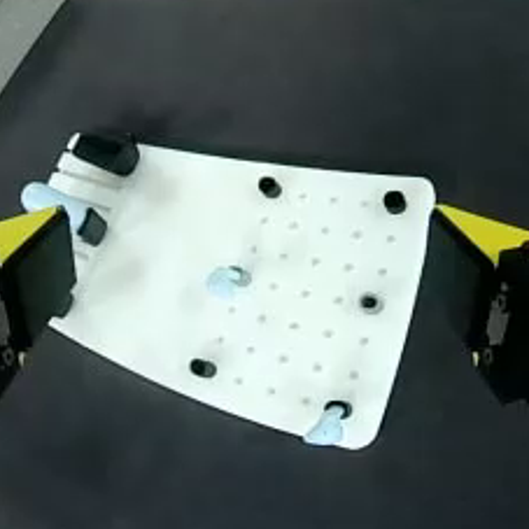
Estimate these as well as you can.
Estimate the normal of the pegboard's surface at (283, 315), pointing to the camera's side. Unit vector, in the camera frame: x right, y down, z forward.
[-0.36, -0.29, -0.89]
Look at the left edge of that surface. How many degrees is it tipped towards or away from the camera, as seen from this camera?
20 degrees away
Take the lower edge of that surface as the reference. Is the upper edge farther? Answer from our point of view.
yes
